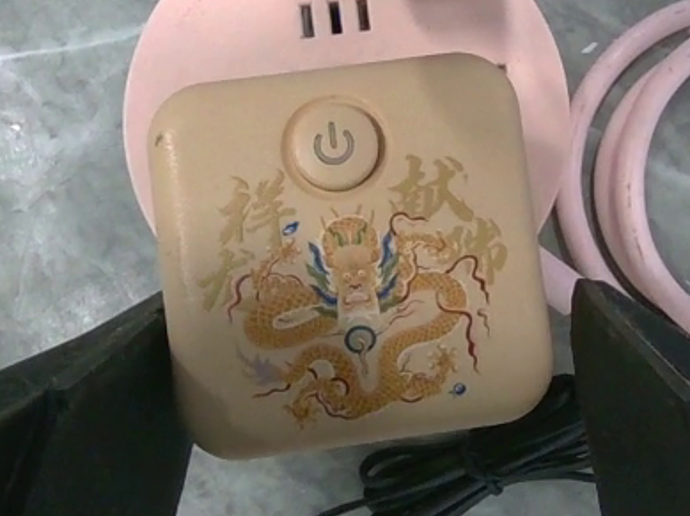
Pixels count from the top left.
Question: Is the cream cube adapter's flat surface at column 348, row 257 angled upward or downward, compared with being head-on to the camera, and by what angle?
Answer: 2° down

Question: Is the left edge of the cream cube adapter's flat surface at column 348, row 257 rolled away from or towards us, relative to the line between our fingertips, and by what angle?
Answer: 3° towards

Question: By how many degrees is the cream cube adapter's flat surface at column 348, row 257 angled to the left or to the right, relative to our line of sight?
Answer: 3° left

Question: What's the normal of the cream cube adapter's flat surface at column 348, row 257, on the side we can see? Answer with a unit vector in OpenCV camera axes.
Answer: (-0.06, 0.03, -1.00)

